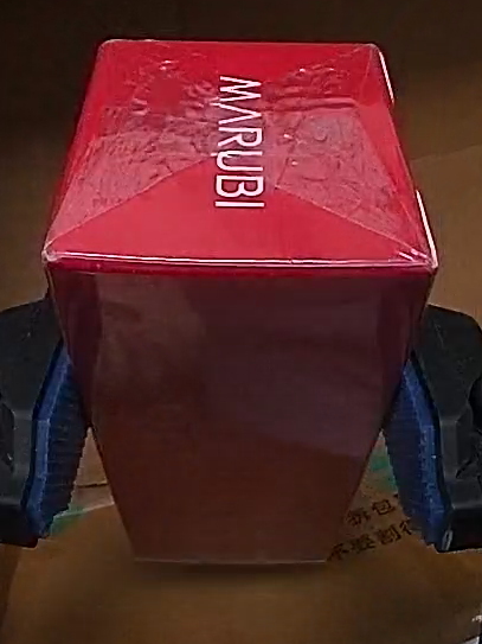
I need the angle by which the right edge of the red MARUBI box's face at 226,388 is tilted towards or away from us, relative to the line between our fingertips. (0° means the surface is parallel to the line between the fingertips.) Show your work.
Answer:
Normal (right, down, forward): x=0.01, y=0.79, z=-0.61
Line between the fingertips: x=1.00, y=0.00, z=0.02
Result: 0 degrees
